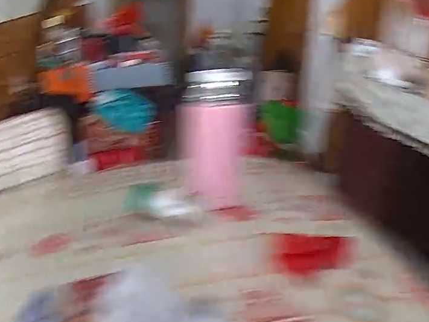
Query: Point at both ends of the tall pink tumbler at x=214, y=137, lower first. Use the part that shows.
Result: x=210, y=208 and x=219, y=68
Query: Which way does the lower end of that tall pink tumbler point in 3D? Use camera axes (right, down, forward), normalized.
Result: (-0.04, 0.97, 0.23)
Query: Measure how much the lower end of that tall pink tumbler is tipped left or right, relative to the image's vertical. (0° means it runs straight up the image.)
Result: 4 degrees left
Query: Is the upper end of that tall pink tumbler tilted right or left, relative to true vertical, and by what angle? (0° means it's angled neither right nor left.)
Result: 2 degrees right
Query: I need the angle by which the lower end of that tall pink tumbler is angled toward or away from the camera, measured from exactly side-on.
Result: 10 degrees away from the camera
